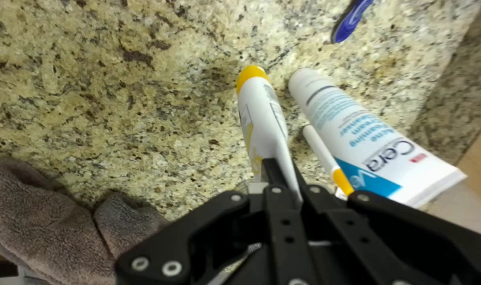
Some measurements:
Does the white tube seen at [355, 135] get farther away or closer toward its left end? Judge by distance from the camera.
farther away
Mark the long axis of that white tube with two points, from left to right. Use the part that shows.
[293, 74] and [429, 206]
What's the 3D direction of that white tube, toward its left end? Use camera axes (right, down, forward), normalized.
[-0.27, -0.58, 0.77]
